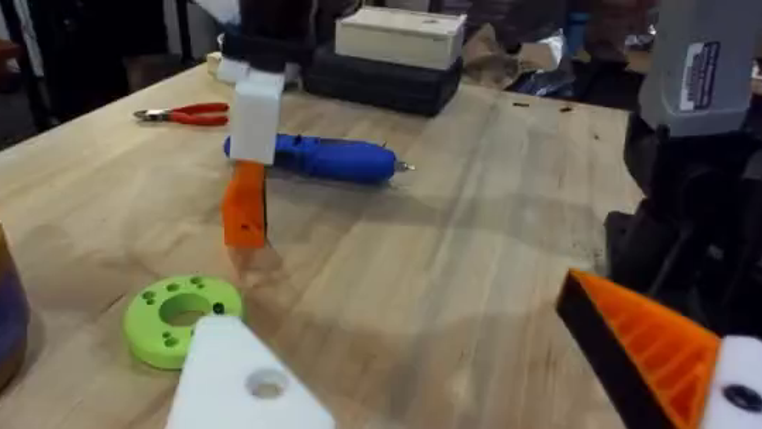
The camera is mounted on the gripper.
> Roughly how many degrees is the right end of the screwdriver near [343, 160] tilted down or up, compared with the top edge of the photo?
Down by 7 deg
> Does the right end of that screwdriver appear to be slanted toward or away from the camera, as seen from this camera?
Toward the camera
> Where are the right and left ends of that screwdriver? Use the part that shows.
[411, 169] and [275, 151]
